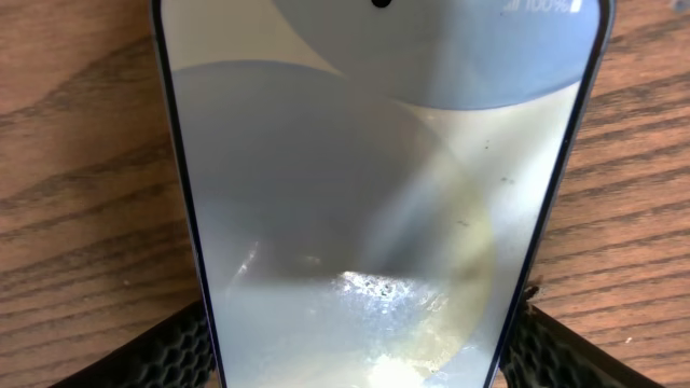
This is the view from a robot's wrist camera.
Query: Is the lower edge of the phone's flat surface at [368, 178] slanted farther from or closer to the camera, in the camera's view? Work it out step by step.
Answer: Normal (right, down, forward): x=-0.01, y=0.45, z=-0.89
Result: Farther.
